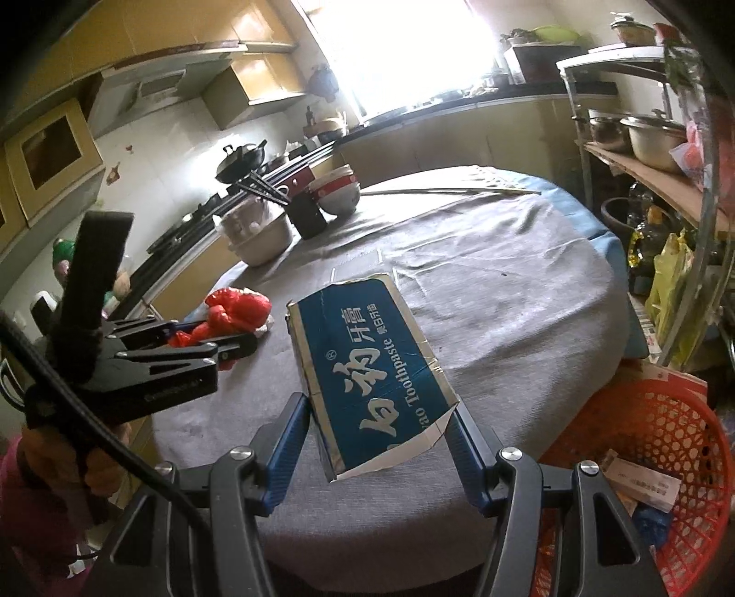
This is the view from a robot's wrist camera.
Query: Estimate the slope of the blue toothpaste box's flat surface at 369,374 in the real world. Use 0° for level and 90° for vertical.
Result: 21°
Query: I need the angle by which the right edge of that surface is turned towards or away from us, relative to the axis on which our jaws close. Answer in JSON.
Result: {"direction": "towards", "degrees": 9}
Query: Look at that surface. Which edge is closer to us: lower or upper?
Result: Lower
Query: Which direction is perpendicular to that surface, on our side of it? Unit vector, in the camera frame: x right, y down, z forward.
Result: [-0.17, -0.60, -0.78]
